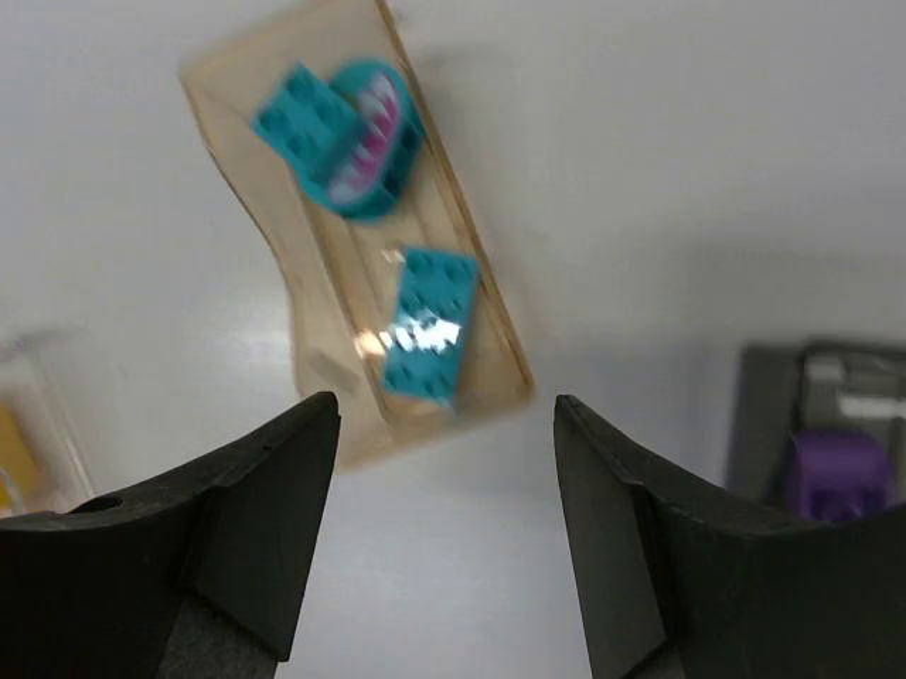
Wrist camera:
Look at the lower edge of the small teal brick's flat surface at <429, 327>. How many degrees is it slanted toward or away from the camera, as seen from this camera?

3 deg toward

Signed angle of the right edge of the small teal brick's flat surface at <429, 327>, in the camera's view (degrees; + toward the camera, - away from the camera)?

14

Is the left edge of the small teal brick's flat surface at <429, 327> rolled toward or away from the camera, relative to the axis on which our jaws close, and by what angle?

9 deg away

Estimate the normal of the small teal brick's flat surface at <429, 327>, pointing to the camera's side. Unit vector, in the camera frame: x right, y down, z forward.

(-0.19, -0.03, -0.98)

